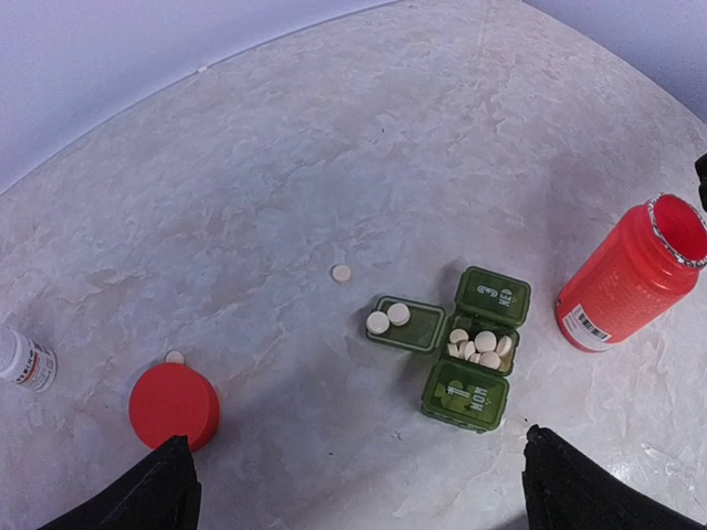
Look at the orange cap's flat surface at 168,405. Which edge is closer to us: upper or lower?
lower

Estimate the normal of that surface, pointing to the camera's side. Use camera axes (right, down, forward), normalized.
x=-0.01, y=-0.50, z=-0.86

